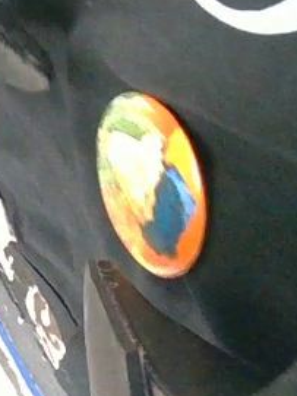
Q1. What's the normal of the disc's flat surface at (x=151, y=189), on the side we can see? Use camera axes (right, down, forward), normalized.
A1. [-0.83, 0.28, -0.49]

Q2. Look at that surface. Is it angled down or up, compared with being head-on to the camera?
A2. down

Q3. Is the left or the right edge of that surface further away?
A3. left

